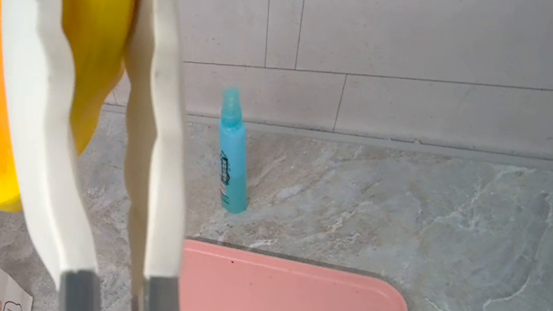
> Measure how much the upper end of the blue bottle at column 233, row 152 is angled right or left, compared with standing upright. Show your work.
Ends: upper column 230, row 88; lower column 235, row 214
Axis, lower to upper (right, down, forward): [0.03, -0.69, -0.72]
Up: [0.04, -0.65, -0.76]
Result: 1 deg left
